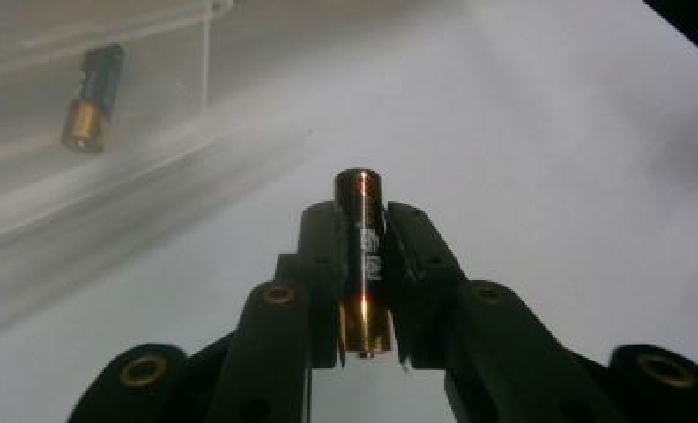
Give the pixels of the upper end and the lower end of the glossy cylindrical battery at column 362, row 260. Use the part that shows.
column 359, row 169 and column 365, row 356
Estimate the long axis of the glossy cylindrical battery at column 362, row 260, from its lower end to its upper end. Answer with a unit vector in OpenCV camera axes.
[-0.02, -0.96, 0.29]
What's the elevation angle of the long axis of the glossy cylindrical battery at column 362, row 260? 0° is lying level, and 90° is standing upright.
7 degrees.
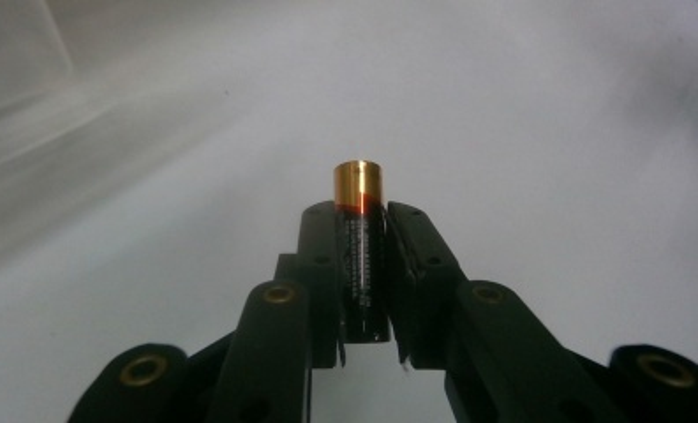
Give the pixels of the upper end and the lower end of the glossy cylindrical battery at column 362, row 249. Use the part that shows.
column 358, row 160 and column 366, row 342
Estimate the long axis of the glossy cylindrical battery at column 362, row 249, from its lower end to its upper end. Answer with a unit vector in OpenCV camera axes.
[-0.04, -0.98, 0.17]
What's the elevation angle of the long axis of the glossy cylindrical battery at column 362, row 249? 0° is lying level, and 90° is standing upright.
12 degrees.
